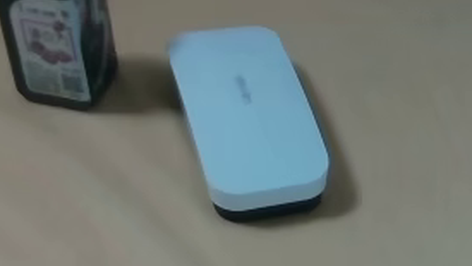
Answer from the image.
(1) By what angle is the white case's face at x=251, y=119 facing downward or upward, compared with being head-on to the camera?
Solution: up by 48°
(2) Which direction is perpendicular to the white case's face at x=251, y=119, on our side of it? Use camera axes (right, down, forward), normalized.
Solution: [-0.03, -0.73, -0.68]
